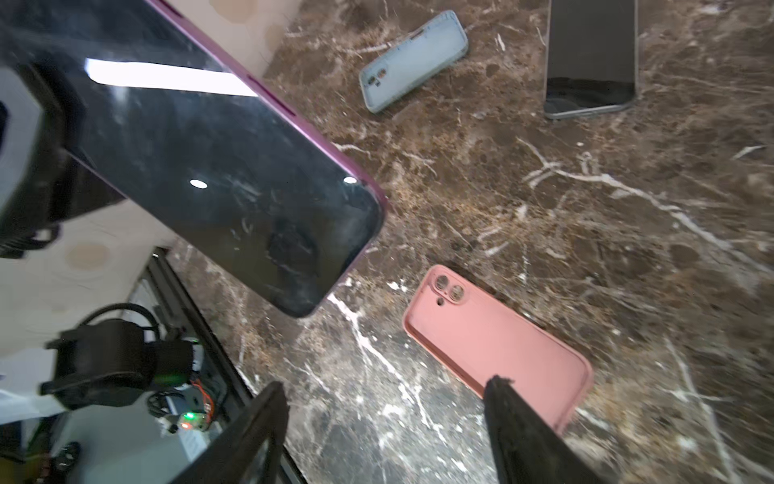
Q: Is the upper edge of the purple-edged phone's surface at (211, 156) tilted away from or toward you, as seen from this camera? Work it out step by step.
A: Normal (right, down, forward): (-0.18, 0.39, -0.90)
Result: toward me
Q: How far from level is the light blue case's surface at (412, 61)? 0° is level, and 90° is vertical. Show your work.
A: Normal (right, down, forward): (-0.46, -0.26, -0.85)
Up: (-0.46, -0.27, -0.85)
Result: 1 deg
